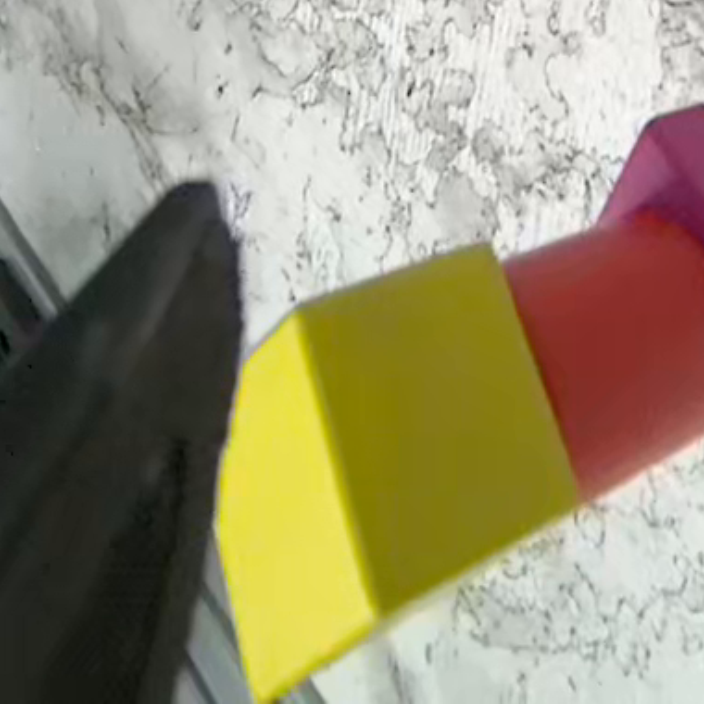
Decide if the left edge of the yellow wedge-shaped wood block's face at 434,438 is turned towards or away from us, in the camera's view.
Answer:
towards
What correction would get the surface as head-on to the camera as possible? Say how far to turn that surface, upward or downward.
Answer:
turn it down by 18°
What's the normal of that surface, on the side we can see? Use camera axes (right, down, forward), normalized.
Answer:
x=0.46, y=-0.31, z=-0.84
